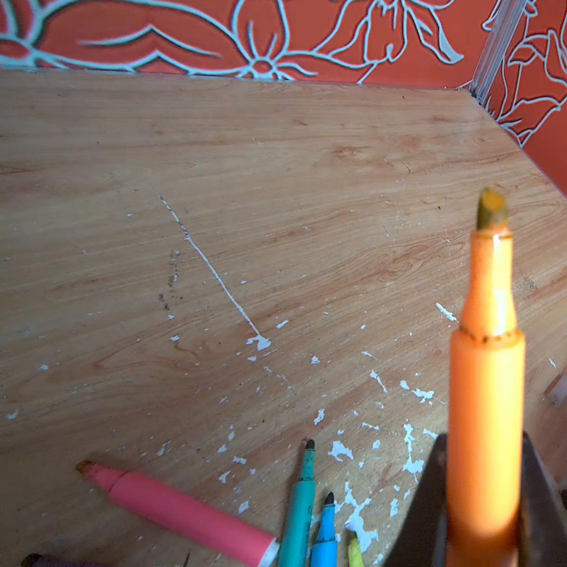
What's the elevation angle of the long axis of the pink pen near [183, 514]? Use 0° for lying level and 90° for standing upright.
0 degrees
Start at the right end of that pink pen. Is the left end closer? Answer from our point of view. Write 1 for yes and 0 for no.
0
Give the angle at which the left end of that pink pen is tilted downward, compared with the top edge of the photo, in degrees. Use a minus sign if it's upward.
-25
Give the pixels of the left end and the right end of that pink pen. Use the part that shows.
[76, 465] and [275, 556]
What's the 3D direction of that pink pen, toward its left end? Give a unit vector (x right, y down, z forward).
x=-0.81, y=-0.48, z=0.35
